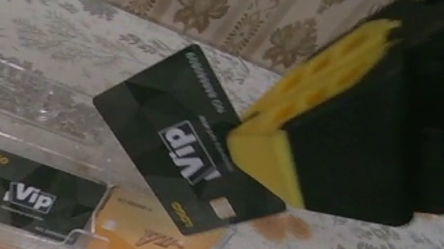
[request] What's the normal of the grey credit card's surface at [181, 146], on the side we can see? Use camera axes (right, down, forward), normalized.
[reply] (-0.24, 0.50, -0.83)
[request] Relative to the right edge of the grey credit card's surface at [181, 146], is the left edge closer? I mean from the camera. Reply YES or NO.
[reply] NO
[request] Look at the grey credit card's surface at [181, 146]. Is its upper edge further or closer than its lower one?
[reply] closer
